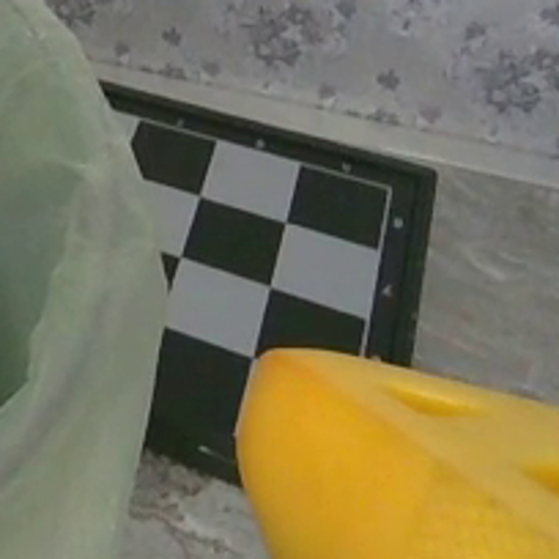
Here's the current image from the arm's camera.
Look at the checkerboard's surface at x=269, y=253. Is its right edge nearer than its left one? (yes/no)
No

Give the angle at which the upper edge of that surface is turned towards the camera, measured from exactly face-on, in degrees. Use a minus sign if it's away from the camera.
-36

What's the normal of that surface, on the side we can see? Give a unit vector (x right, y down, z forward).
[0.21, -0.56, -0.80]

